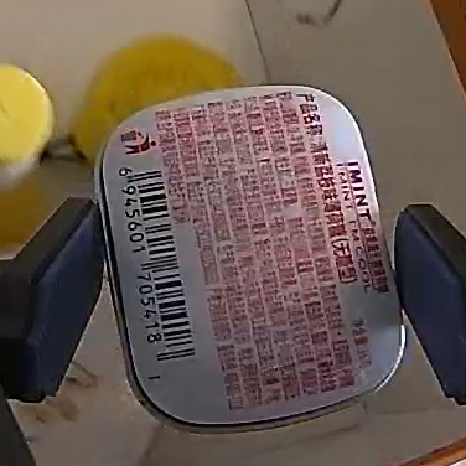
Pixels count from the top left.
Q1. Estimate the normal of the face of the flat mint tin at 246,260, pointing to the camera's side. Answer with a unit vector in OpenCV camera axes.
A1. x=0.05, y=-0.07, z=-1.00

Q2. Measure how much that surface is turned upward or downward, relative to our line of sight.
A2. Up by 2°.

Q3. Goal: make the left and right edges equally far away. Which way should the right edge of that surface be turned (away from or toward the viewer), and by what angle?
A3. Turn it toward the viewer by 4°.

